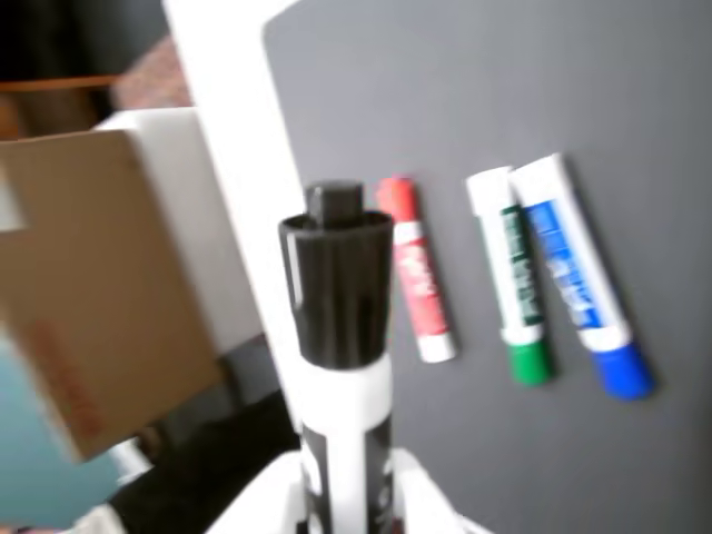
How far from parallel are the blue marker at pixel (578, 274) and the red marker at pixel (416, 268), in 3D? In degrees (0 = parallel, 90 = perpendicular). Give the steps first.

Ends: lower (632, 399); upper (530, 163)
Axis, upper to lower (right, down, forward): [0.43, 0.90, 0.06]
Other ends: upper (395, 176); lower (438, 362)
Other axis, lower to upper: [-0.25, -0.94, -0.24]
Result: 15°.

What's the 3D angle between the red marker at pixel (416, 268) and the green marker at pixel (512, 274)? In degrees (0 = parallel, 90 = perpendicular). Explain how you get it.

Ends: upper (395, 176); lower (438, 362)
Axis, lower to upper (right, down, forward): [-0.25, -0.94, -0.24]
Other ends: upper (490, 170); lower (536, 384)
Other axis, lower to upper: [-0.29, -0.93, -0.21]
Result: 2°.

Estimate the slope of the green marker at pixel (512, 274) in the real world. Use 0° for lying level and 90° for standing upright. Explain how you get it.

Ends: lower (536, 384); upper (490, 170)
Axis, upper to lower (right, down, forward): [0.29, 0.93, 0.21]
Up: [-0.69, 0.35, -0.63]
Result: 0°.

